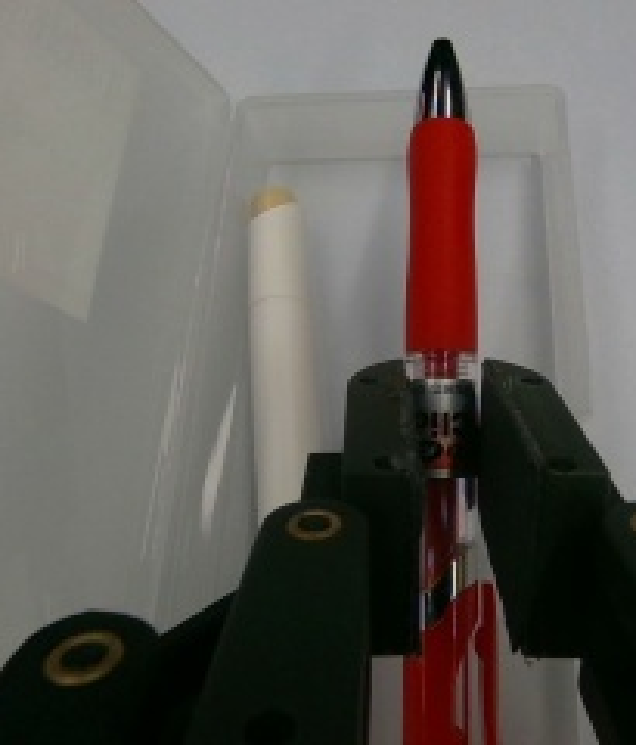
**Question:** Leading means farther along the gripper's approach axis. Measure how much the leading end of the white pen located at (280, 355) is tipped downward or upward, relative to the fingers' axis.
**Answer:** Up by 52 degrees

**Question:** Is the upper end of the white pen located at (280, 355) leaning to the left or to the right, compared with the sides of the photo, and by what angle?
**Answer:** Left by 2 degrees

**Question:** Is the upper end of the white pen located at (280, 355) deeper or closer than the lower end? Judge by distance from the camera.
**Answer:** Deeper

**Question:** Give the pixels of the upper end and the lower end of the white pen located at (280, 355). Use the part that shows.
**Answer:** (274, 187) and (286, 521)

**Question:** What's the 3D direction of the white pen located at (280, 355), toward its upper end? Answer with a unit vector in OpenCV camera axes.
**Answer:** [-0.05, -0.94, 0.35]

